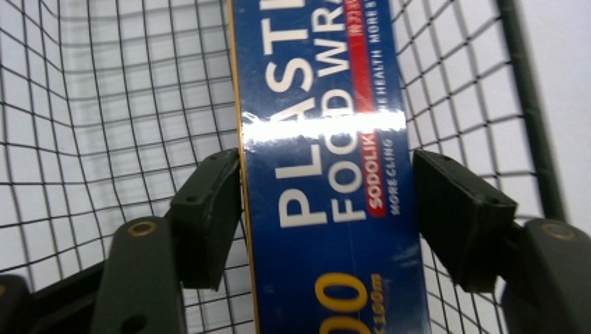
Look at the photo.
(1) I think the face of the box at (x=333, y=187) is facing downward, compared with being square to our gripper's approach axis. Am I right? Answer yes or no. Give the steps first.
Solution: Normal (right, down, forward): x=0.02, y=-0.12, z=-0.99
Fingers: x=0.00, y=-0.30, z=0.95
Result: no
